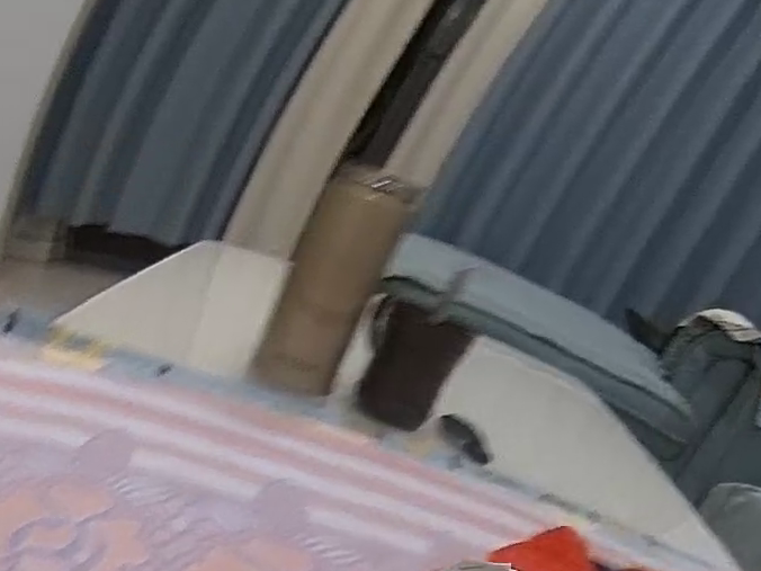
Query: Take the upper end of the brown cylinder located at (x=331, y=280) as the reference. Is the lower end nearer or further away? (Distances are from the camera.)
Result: further away
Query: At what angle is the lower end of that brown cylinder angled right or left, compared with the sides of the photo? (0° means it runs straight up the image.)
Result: left by 22 deg
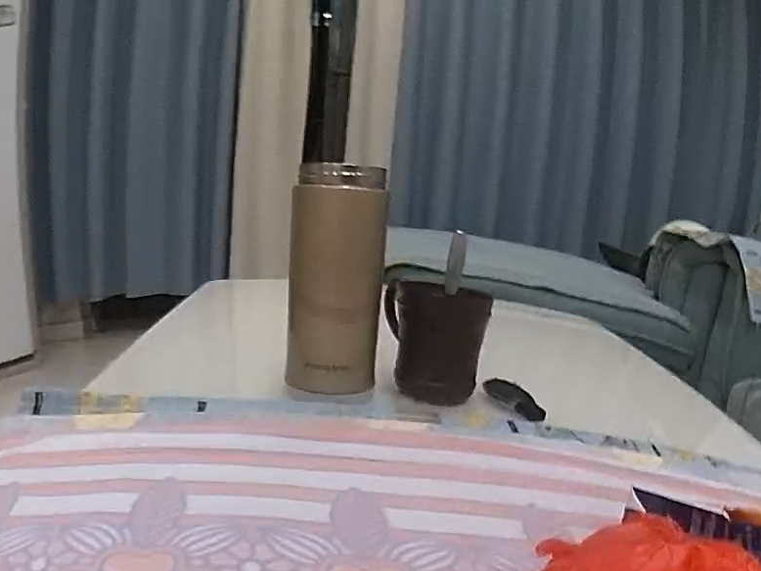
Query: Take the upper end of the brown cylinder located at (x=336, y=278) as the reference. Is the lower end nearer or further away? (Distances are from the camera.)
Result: further away
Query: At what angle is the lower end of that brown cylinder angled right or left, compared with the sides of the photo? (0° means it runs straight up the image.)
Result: left by 3 deg
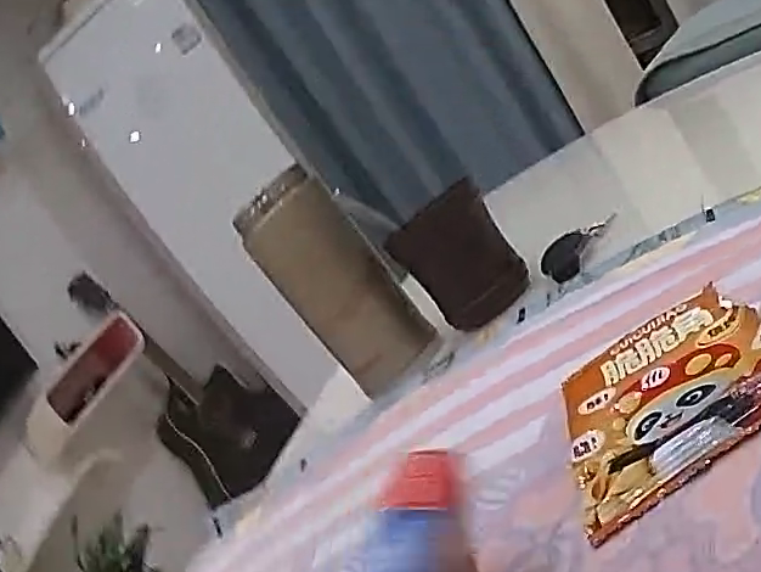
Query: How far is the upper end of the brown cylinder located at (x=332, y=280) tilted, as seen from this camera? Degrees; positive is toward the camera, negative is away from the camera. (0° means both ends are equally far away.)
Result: 5
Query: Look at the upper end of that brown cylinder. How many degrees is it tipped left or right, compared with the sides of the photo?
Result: left by 38 deg
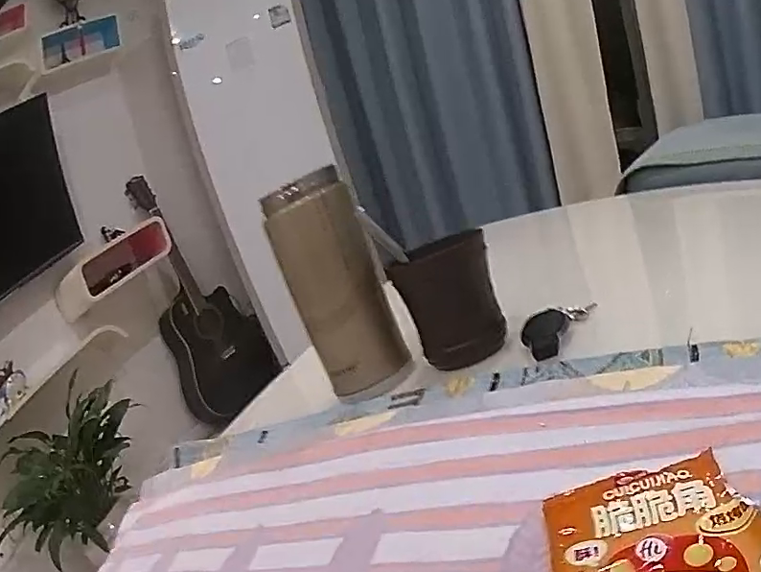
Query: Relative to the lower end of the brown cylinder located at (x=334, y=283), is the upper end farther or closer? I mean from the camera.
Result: closer
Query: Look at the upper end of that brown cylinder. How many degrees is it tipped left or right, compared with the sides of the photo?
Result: left by 20 deg
